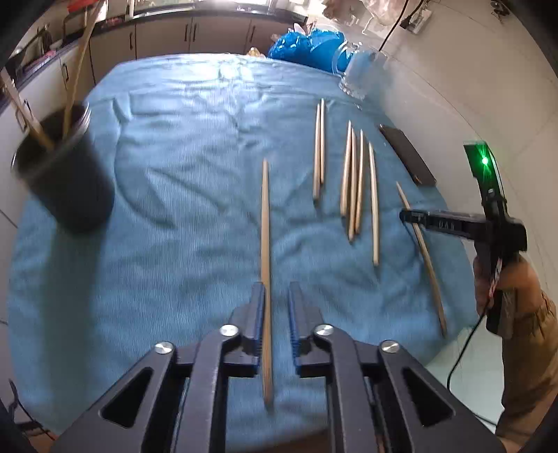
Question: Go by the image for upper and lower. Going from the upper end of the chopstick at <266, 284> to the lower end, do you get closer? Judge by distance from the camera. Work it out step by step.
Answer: Ends: lower <269, 407>; upper <265, 159>
Axis, upper to lower (right, down, forward): [0.04, 0.87, -0.50]
Result: yes

